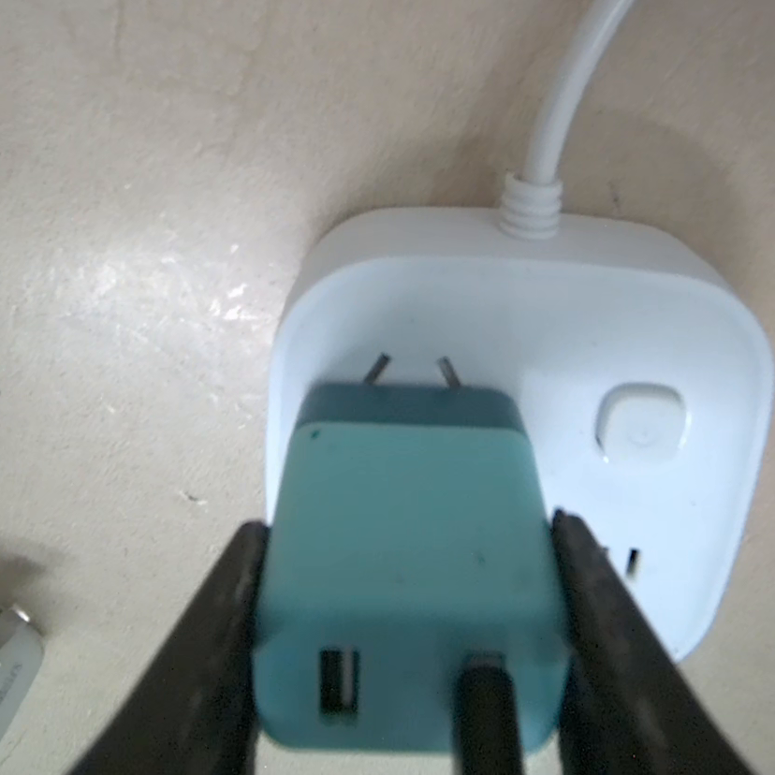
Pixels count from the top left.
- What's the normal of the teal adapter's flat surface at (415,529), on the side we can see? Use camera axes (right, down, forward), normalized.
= [0.01, -0.82, -0.57]
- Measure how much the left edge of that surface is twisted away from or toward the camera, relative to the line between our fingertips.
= Toward the camera by 1°.
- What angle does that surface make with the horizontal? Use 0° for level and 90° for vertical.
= 89°.
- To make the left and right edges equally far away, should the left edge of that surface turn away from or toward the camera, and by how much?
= Turn it away from the camera by 3°.
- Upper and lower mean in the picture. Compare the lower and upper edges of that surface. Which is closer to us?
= The lower edge.
